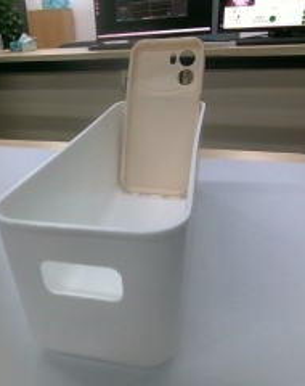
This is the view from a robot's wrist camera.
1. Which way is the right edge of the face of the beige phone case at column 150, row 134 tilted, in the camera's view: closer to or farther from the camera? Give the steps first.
Normal (right, down, forward): (-0.15, 0.00, -0.99)
Result: Closer.
